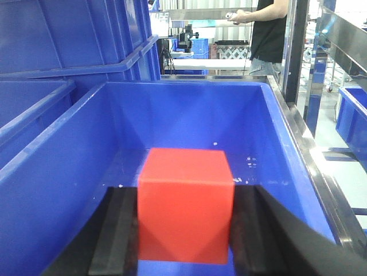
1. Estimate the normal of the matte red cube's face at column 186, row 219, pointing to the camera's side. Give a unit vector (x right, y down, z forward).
[0.01, 0.38, -0.92]
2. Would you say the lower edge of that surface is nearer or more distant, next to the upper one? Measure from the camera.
more distant
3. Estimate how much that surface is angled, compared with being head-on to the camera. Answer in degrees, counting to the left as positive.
-1
